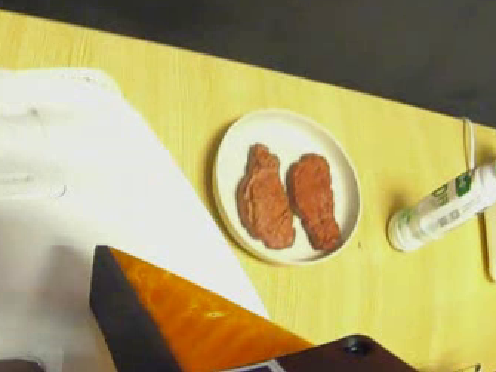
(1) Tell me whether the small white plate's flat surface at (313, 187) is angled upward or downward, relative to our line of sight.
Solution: upward
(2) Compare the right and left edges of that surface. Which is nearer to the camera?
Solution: the left edge
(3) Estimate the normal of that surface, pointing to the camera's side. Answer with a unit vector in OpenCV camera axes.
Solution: [0.48, -0.41, -0.78]
